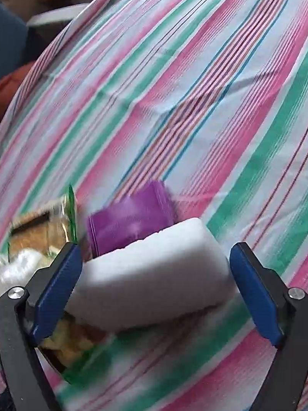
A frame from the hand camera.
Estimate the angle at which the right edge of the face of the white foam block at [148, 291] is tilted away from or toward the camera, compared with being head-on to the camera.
0°
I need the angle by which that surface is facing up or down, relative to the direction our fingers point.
12° down
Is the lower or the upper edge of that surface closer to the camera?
the upper edge
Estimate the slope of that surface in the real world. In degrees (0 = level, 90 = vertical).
54°
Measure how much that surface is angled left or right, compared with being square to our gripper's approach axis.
1° right
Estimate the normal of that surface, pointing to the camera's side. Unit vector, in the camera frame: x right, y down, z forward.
[0.02, 0.54, -0.84]
